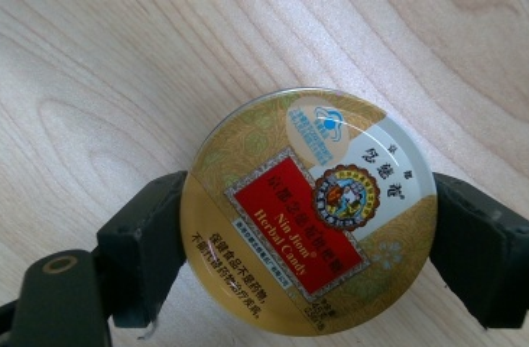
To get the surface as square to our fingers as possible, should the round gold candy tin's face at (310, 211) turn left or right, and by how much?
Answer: Turn it 1° left.
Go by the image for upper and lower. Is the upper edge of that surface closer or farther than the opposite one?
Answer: Closer.
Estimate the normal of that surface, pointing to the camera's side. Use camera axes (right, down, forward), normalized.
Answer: (-0.02, 0.18, -0.98)
